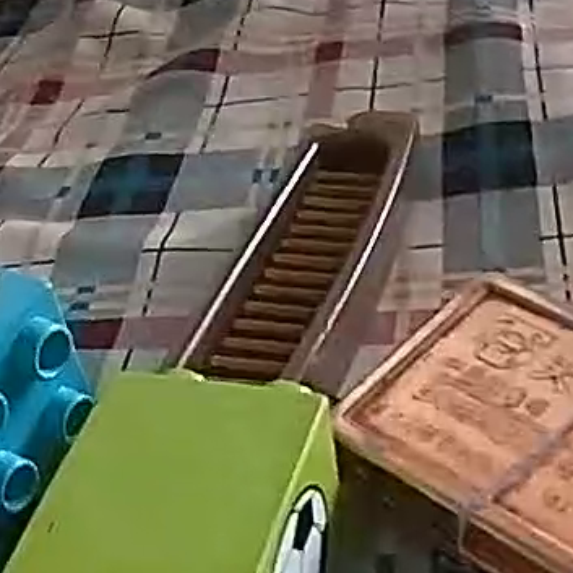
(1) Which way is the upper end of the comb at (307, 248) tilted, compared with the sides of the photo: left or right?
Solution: right
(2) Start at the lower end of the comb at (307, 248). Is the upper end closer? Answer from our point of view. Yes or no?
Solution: no
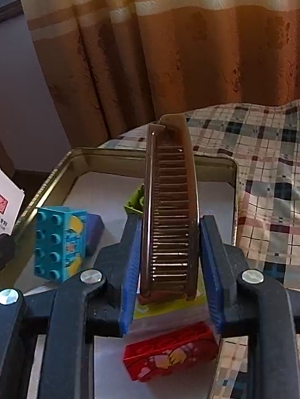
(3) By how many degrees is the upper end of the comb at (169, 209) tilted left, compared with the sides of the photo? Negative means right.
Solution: 0
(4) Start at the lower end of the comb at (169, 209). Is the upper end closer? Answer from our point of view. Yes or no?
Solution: no
